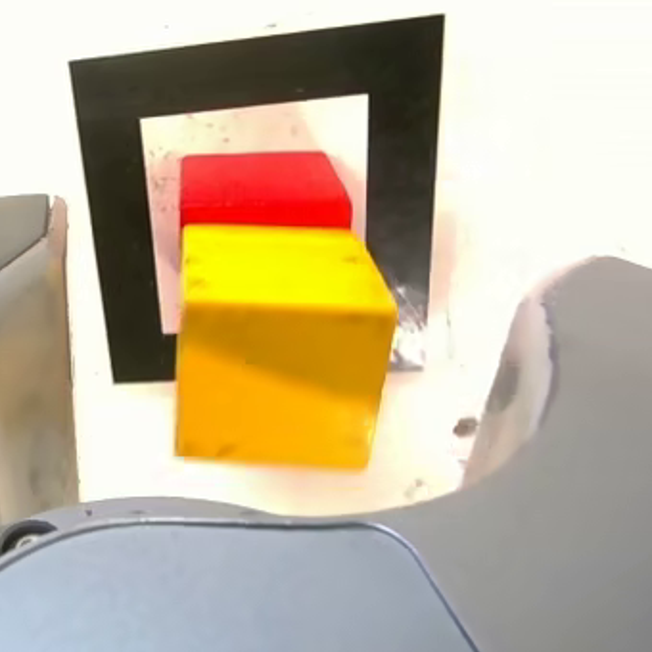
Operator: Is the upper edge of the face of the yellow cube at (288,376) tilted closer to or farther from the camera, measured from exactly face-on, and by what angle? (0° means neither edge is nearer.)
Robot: Closer by 32°.
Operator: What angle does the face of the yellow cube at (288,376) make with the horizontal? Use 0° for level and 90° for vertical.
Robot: 2°.
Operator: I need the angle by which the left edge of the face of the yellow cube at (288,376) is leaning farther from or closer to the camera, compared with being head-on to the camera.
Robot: Closer by 6°.
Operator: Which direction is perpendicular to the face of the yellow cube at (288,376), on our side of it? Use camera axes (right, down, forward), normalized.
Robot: (0.13, 0.47, -0.87)
